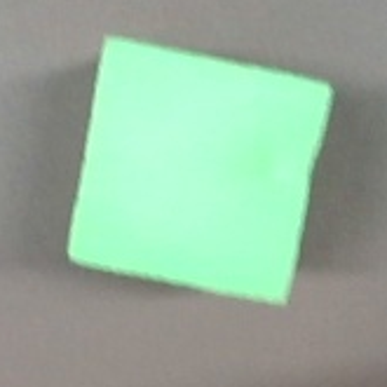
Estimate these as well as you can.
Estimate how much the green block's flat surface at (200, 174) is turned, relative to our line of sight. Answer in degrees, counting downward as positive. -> 2
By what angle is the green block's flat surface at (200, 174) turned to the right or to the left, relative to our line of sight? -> 0°
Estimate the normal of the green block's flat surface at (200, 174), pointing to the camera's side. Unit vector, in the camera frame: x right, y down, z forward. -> [-0.01, 0.06, -1.00]
